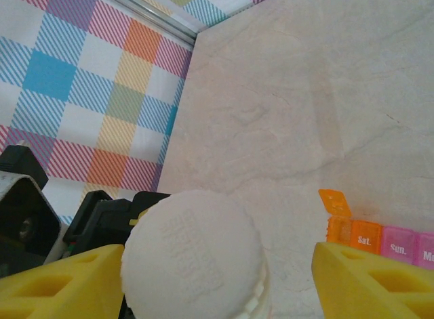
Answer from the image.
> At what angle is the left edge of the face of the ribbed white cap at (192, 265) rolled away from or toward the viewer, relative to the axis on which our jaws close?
away from the viewer by 3°
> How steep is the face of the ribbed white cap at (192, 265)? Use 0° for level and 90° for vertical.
47°
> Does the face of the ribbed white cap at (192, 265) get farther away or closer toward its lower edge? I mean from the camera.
closer
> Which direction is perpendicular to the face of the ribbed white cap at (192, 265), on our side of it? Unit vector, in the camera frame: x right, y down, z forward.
[-0.07, -0.56, -0.83]
